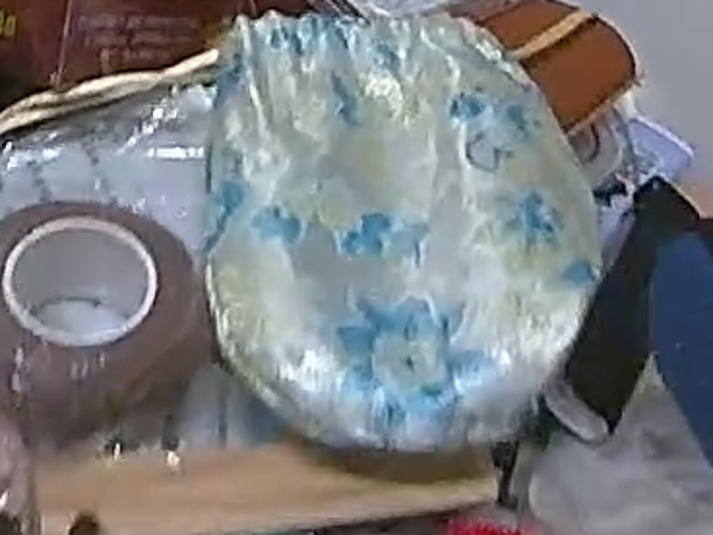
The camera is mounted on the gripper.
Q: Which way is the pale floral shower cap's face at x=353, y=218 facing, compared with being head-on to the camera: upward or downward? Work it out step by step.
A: Normal (right, down, forward): [0.31, -0.52, -0.80]
Result: up
